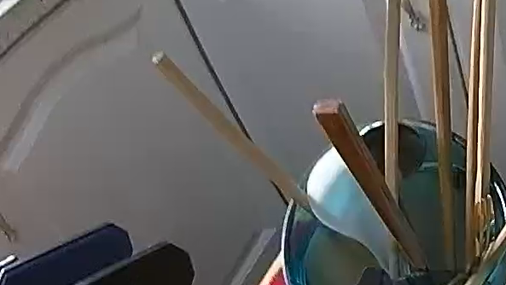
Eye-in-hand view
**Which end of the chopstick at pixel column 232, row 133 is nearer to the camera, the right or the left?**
left

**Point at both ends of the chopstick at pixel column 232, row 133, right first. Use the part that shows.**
column 313, row 209 and column 154, row 53

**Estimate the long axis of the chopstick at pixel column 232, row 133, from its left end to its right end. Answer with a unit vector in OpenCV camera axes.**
(0.69, 0.64, 0.34)

